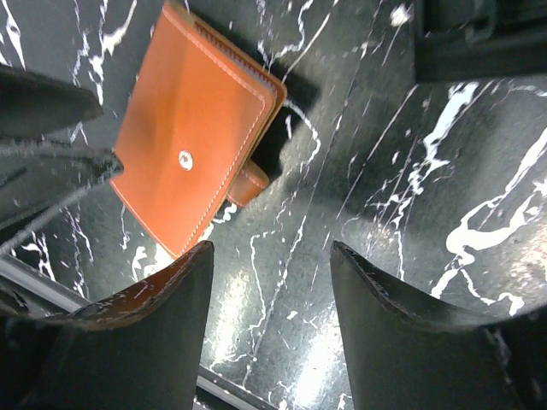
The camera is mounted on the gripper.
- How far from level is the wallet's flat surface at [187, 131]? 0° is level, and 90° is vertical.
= 11°
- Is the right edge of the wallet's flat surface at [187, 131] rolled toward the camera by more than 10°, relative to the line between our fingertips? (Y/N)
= Y
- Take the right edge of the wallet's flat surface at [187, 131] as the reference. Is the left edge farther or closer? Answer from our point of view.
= Farther
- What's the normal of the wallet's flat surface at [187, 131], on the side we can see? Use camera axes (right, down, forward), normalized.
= x=-0.52, y=0.24, z=-0.82
